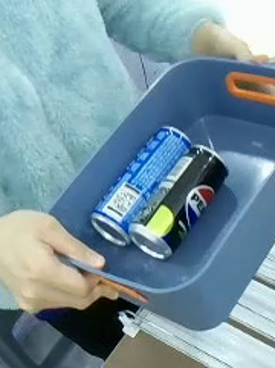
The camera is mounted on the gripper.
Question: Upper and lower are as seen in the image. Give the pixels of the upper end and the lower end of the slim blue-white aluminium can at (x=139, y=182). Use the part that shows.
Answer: (x=179, y=130) and (x=101, y=235)

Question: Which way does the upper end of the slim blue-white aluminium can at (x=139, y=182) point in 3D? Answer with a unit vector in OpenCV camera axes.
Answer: x=0.56, y=-0.75, z=0.35

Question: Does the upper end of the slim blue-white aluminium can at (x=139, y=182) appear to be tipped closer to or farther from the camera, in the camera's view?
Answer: Farther from the camera

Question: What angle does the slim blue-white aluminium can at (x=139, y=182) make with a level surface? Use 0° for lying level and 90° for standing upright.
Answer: 5 degrees

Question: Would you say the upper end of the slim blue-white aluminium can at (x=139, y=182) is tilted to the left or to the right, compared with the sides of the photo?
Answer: To the right

